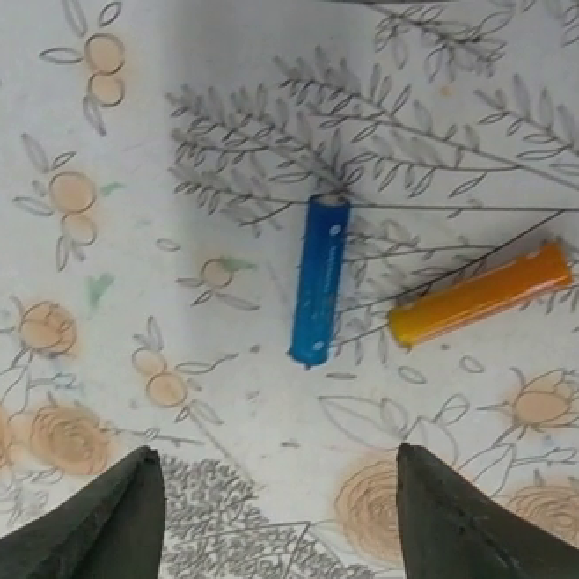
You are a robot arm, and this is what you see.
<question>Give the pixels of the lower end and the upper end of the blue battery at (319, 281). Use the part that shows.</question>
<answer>(306, 366) and (331, 195)</answer>
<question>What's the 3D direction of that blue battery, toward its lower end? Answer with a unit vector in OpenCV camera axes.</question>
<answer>[-0.11, 0.90, 0.42]</answer>
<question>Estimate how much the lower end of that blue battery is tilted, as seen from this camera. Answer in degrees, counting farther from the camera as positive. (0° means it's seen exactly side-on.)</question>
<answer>24</answer>
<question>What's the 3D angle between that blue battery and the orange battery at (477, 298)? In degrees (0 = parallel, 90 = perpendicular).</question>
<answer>52°</answer>
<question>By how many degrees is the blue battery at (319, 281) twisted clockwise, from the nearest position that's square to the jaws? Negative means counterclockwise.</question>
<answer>7</answer>
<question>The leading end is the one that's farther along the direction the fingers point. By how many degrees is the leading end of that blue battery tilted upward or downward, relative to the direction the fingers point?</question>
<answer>up by 71°</answer>
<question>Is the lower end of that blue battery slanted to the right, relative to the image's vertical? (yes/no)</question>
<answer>no</answer>
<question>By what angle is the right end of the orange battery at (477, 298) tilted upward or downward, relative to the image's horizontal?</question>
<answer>up by 23°</answer>
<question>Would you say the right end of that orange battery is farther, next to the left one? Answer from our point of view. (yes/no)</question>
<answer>no</answer>
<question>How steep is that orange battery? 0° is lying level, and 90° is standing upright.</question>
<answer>1°</answer>
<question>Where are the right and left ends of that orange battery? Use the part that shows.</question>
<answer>(567, 260) and (392, 333)</answer>
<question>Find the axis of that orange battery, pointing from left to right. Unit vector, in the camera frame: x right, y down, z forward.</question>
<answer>[0.83, -0.39, -0.39]</answer>
